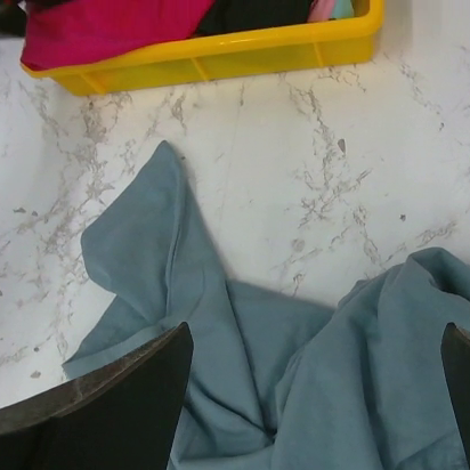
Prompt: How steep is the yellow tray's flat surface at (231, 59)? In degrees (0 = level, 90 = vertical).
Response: 80 degrees

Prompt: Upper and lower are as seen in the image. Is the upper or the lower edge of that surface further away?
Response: the lower edge

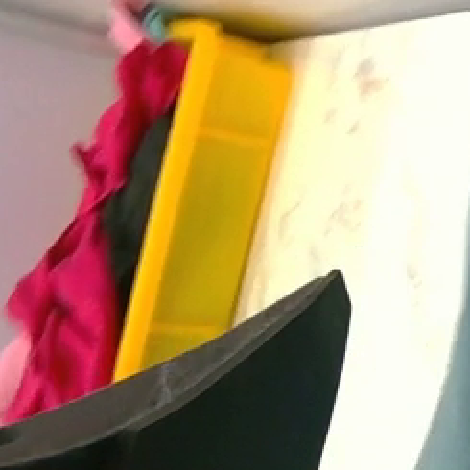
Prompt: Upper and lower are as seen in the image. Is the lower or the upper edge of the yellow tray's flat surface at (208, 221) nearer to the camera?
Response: the upper edge

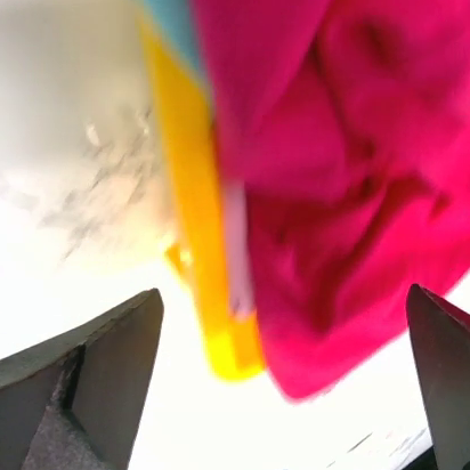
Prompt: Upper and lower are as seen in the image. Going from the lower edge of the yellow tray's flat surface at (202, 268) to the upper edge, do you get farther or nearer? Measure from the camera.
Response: nearer

